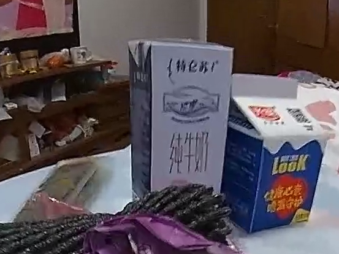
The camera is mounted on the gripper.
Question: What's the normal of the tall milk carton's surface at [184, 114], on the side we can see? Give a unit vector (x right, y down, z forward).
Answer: (0.42, 0.23, -0.88)

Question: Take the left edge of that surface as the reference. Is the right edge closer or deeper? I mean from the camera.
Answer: Deeper

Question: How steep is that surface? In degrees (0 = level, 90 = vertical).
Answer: 88°

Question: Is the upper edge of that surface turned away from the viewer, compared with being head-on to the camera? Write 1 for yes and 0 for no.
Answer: 0

